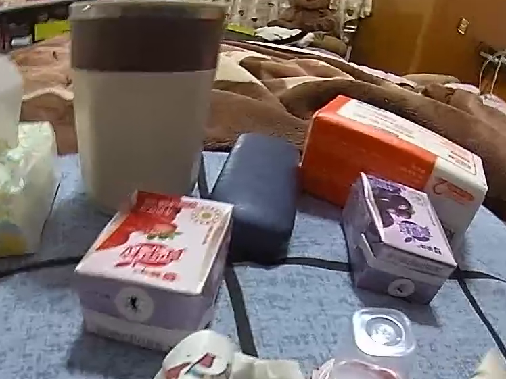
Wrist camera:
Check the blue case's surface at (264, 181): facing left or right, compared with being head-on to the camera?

right

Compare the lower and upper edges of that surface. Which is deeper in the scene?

the upper edge

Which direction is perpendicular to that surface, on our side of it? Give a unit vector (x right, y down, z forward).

x=0.24, y=-0.84, z=-0.48

